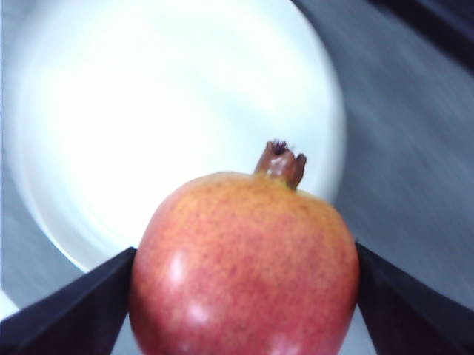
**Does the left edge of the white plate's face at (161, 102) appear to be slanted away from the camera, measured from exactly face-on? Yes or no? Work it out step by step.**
Normal (right, down, forward): (-0.17, 0.00, -0.98)
Result: Yes

